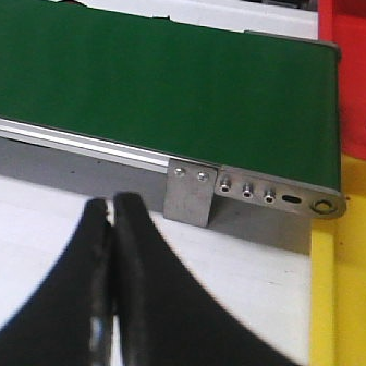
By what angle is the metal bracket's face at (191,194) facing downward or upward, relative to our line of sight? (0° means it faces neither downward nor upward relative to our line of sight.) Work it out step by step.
Normal (right, down, forward): x=-0.19, y=0.78, z=-0.60
Result: 53 degrees down

